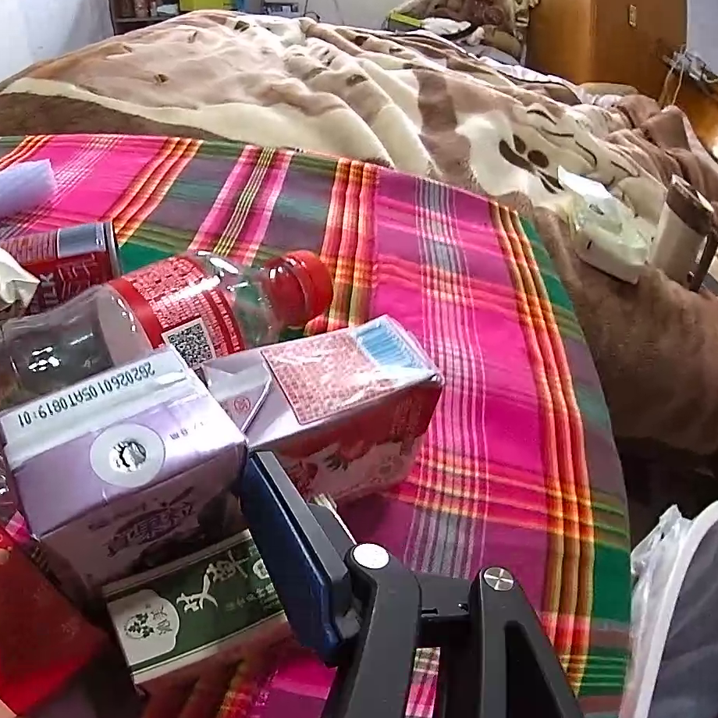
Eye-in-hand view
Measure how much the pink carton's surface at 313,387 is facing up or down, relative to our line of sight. 41 degrees up.
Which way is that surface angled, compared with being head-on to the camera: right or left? Right.
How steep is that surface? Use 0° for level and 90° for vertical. 1 degree.
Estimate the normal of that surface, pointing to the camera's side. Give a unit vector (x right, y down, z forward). x=0.23, y=-0.69, z=-0.69
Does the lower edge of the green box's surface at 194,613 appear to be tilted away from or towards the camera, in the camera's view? Towards.
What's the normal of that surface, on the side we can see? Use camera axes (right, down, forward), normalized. x=0.22, y=-0.66, z=-0.72
